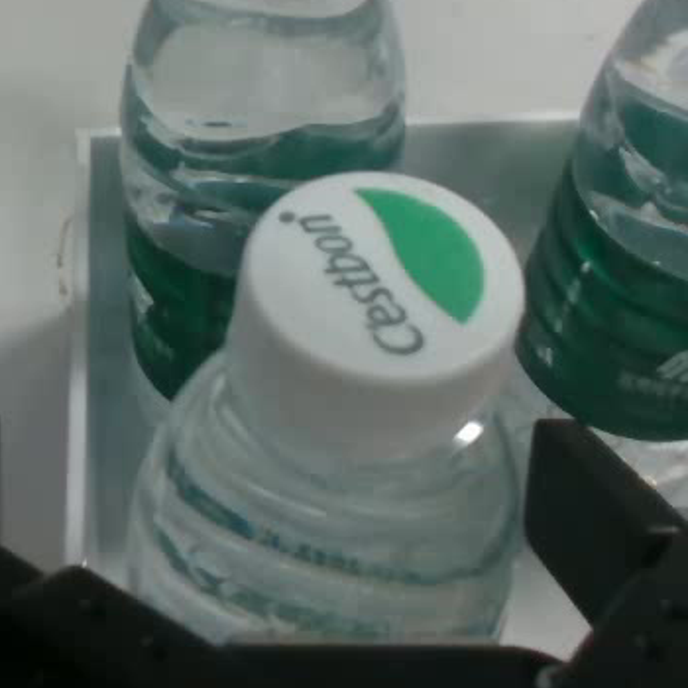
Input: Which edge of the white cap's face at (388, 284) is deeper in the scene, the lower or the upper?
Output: the upper edge
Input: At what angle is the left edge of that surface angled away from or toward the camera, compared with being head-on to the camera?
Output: toward the camera by 6 degrees
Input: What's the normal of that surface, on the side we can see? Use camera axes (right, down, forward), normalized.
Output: (0.06, -0.54, -0.84)
